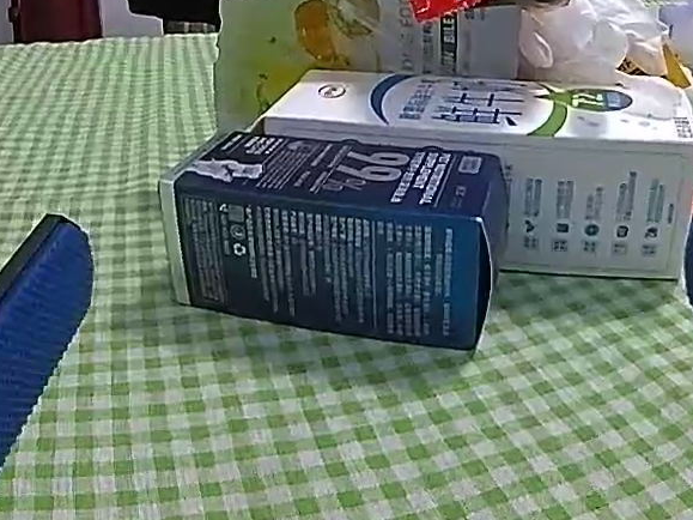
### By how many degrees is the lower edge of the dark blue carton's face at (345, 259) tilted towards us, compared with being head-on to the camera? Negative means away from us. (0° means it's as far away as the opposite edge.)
-30

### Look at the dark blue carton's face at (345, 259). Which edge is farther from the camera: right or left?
Left

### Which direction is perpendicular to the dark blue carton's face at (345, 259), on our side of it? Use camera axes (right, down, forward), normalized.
x=-0.29, y=0.48, z=-0.83

